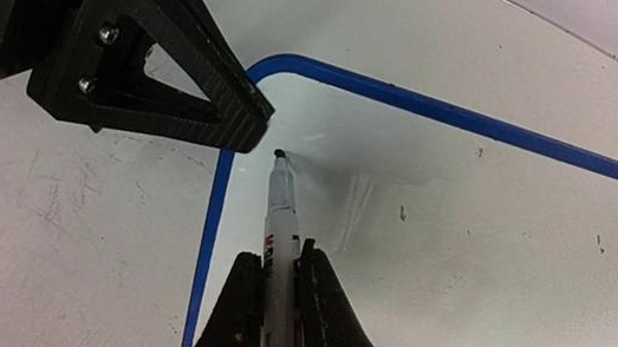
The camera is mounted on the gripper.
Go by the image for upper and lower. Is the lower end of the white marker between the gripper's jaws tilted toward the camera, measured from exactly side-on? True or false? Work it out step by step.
Ends: lower column 280, row 346; upper column 282, row 150
Axis, upper to lower (right, down, forward): (0.05, 0.55, -0.84)
Result: True.

